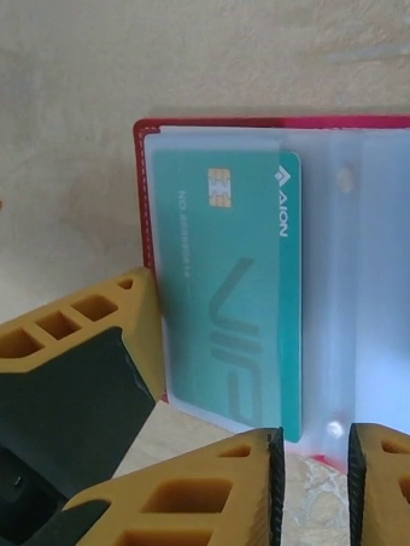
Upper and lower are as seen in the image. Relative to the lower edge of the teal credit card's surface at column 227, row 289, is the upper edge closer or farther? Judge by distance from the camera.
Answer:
closer
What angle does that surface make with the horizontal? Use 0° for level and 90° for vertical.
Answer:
3 deg
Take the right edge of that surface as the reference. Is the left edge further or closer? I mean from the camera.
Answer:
further
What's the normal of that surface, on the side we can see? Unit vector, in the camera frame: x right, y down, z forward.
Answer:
(-0.69, 0.22, -0.69)
